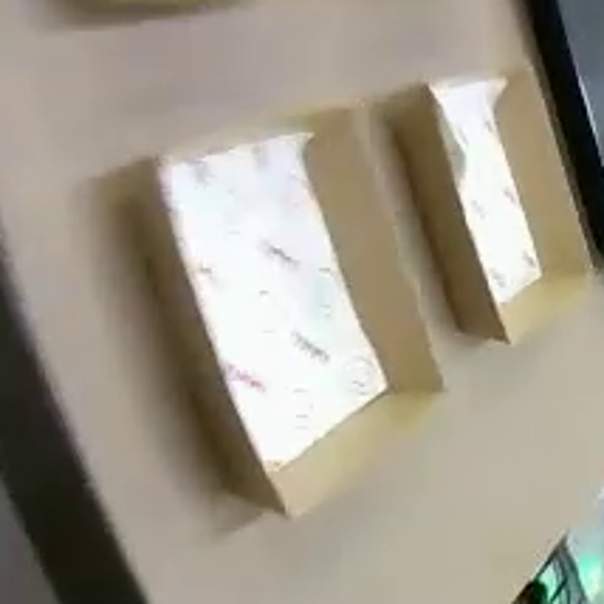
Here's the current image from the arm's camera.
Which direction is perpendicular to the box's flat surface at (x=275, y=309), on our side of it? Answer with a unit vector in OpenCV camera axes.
(0.74, -0.19, -0.64)
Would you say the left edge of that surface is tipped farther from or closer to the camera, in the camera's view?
closer
